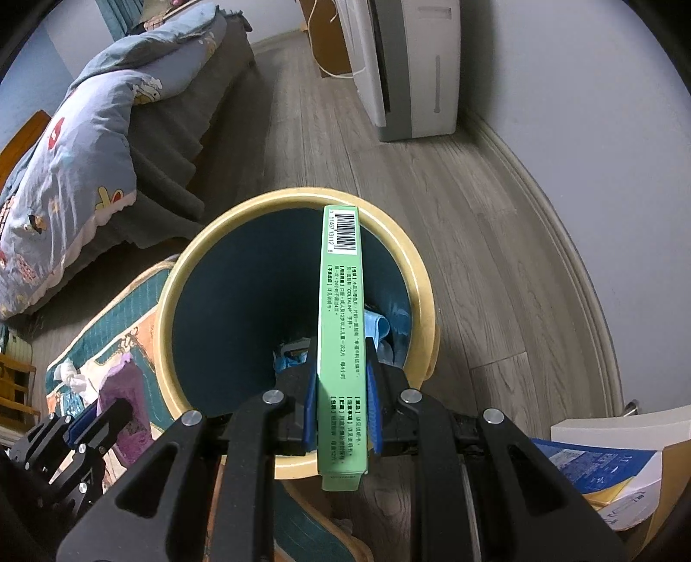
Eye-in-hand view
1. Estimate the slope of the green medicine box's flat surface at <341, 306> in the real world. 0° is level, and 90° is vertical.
16 deg
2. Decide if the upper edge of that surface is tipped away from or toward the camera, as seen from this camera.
Away from the camera
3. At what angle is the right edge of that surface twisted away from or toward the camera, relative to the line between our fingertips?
5 deg away from the camera
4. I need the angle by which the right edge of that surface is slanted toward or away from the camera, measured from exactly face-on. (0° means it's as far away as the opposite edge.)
6 deg away from the camera
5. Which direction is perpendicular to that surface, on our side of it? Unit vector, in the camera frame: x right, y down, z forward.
[0.10, -0.52, -0.85]
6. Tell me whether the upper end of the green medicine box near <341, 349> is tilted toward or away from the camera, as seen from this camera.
Away from the camera
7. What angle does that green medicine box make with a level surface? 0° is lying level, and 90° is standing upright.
5 deg
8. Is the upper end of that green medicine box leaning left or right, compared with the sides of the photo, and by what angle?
0 deg
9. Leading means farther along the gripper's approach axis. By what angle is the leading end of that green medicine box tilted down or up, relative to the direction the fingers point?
45 deg up
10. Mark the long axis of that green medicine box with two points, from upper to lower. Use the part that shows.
<341, 205> and <342, 491>
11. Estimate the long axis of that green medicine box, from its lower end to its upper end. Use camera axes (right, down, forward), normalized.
[-0.01, -0.86, 0.51]
